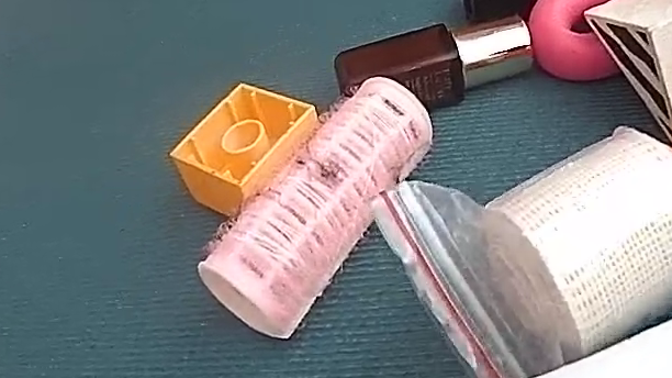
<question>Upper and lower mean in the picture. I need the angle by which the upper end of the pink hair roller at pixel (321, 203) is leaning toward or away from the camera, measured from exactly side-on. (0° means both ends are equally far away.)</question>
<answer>26° away</answer>
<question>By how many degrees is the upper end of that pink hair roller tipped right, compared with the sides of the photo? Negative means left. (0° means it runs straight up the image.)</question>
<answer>38</answer>
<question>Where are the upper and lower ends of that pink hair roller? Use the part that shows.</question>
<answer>(411, 93) and (239, 318)</answer>
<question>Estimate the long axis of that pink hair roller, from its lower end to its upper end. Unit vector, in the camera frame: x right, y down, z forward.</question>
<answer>[0.56, -0.69, 0.45]</answer>
